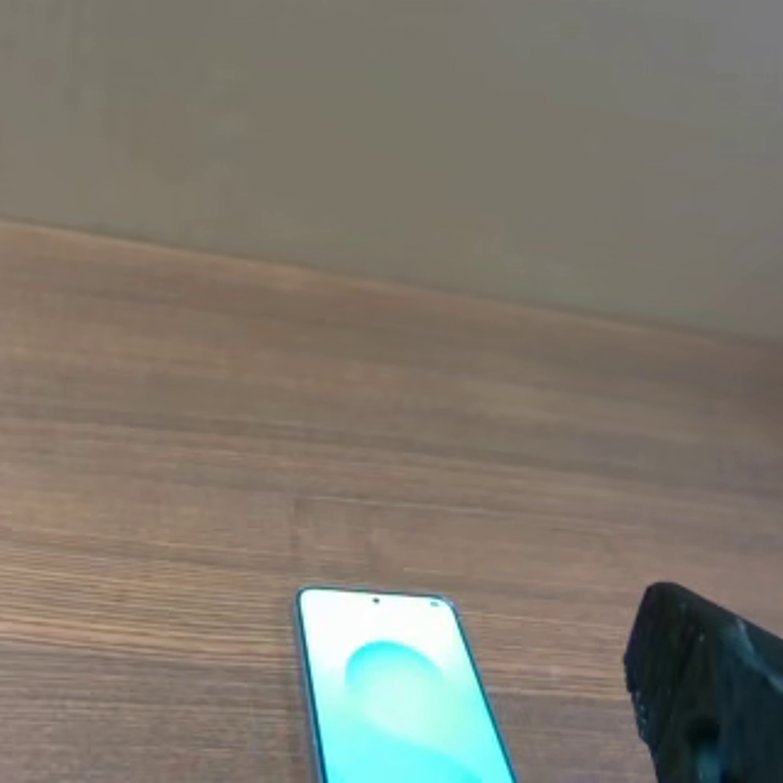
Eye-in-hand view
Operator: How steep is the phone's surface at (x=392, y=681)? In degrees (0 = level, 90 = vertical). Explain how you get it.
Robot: Normal (right, down, forward): x=0.25, y=-0.81, z=-0.53
Up: x=0.28, y=-0.82, z=-0.49
Result: 3°
